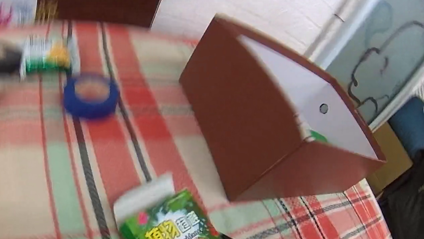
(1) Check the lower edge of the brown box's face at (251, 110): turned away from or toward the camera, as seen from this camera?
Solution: toward
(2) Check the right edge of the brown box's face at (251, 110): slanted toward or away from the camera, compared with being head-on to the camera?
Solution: toward
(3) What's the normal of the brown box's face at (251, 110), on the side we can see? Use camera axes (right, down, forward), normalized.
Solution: (-0.81, -0.12, -0.58)
